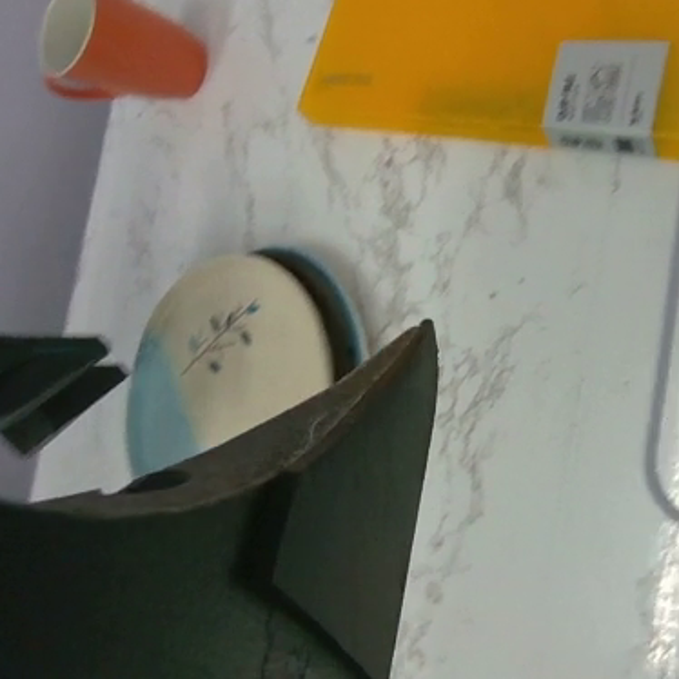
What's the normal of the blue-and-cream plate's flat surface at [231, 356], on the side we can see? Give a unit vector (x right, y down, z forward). [-0.69, -0.05, -0.72]
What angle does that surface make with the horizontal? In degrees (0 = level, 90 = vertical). 5°
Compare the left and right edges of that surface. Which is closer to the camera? right
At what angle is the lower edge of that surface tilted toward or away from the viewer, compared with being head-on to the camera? toward by 4°
